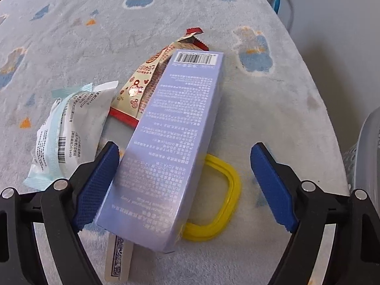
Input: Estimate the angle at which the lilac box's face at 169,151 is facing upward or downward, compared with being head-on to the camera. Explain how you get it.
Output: Normal (right, down, forward): (0.01, -0.43, -0.90)
Result: 23 deg up
